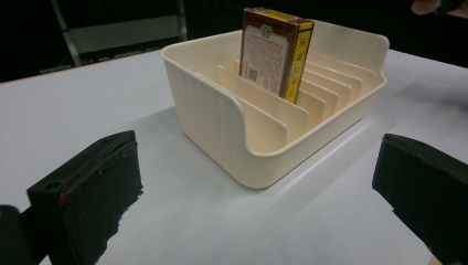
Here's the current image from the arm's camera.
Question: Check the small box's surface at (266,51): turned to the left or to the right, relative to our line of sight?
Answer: Left.

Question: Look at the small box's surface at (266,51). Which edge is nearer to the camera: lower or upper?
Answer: Upper.

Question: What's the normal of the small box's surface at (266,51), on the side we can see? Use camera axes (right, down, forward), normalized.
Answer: x=-0.73, y=0.41, z=-0.55

